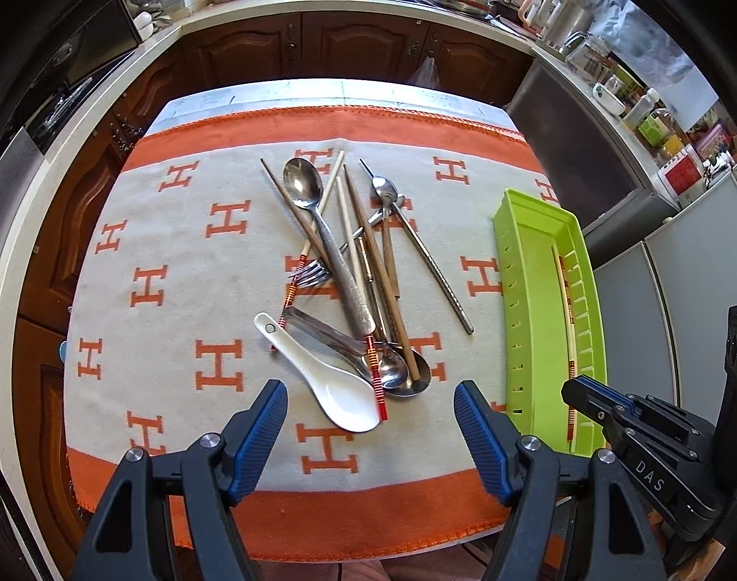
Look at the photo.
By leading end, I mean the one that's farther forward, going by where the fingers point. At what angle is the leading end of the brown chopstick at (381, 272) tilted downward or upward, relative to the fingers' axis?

Up by 53 deg

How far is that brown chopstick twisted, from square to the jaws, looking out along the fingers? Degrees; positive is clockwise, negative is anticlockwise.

-19

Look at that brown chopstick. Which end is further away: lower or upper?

Upper

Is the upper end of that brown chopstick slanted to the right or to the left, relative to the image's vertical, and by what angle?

Left by 19 deg

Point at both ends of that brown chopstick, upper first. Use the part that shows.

(342, 165) and (417, 380)

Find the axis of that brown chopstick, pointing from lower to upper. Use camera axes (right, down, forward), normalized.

(-0.27, -0.87, 0.41)

